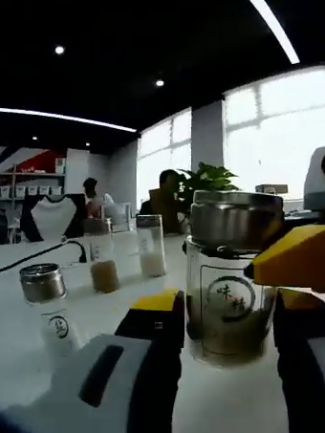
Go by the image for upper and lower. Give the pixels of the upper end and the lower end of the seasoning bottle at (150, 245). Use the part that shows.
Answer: (149, 214) and (153, 276)
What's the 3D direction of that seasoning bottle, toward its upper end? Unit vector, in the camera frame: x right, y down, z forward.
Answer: [-0.02, -1.00, -0.06]
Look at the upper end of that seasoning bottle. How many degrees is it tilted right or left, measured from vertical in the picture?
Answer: Left by 4 degrees
